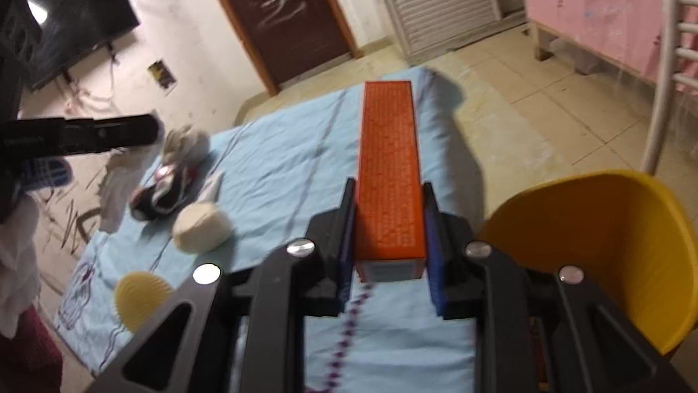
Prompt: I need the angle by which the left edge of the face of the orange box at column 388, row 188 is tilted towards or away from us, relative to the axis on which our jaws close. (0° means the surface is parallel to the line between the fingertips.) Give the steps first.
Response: Normal (right, down, forward): x=-0.15, y=-0.52, z=-0.84
Line between the fingertips: x=0.99, y=0.02, z=-0.12
Result: 3° away

